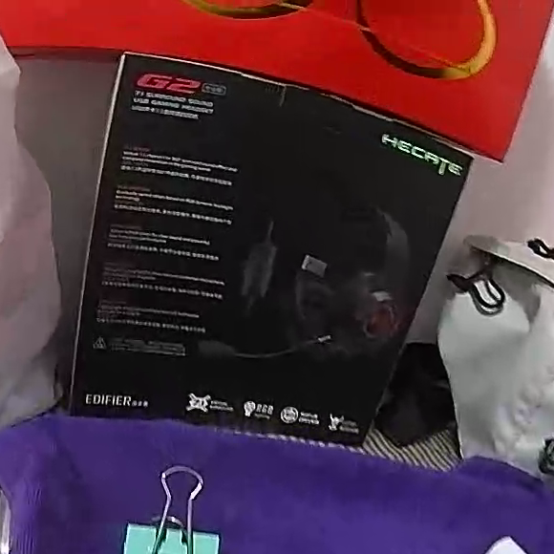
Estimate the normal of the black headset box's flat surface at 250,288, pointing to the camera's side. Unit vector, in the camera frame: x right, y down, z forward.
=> [0.28, 0.27, -0.92]
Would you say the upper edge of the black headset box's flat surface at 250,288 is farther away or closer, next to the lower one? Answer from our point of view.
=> Closer.
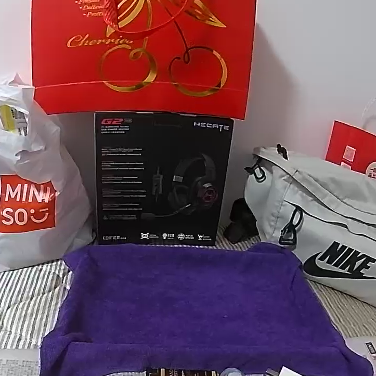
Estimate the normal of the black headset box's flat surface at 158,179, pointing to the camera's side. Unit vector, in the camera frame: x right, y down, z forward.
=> [0.18, 0.32, -0.93]
